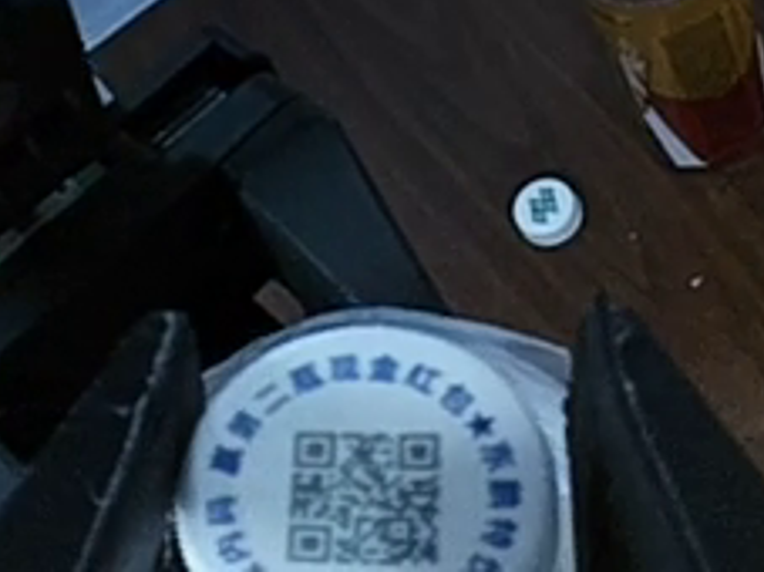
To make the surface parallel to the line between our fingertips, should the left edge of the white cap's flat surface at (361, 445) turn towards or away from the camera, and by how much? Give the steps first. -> Normal (right, down, forward): [-0.01, -0.28, -0.96]
Line between the fingertips: [1.00, -0.02, -0.01]
Result: 0 deg
